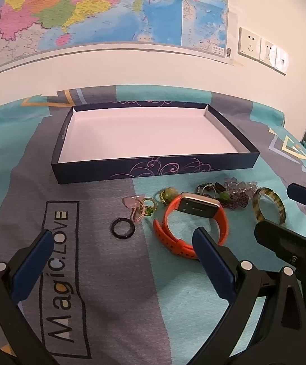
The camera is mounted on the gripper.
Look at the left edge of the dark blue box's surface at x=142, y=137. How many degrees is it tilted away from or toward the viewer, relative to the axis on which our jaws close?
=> 1° away
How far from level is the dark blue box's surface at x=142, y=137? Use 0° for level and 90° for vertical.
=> 1°
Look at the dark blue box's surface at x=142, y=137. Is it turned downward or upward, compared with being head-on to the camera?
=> up
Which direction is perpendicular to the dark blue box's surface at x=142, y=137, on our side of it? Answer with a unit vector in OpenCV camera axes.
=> x=0.12, y=-0.68, z=-0.73
